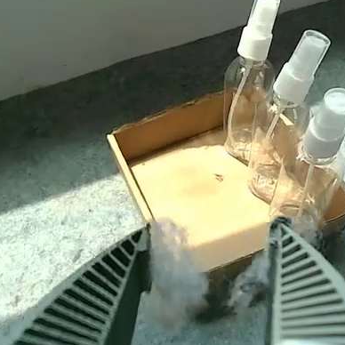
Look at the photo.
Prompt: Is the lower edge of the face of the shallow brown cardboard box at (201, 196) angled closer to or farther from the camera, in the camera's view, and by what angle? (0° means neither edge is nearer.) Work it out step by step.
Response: Normal (right, down, forward): [-0.05, -0.58, -0.81]
Result: closer by 32 deg

